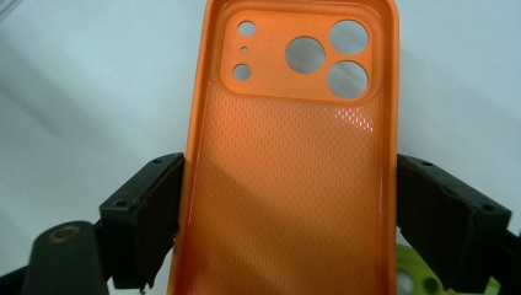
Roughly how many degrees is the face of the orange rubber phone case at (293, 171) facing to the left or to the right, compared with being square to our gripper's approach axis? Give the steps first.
Normal (right, down, forward): x=-0.02, y=-0.16, z=-0.99
Fingers: x=0.00, y=-0.31, z=0.95
Result: To the left by 2°.
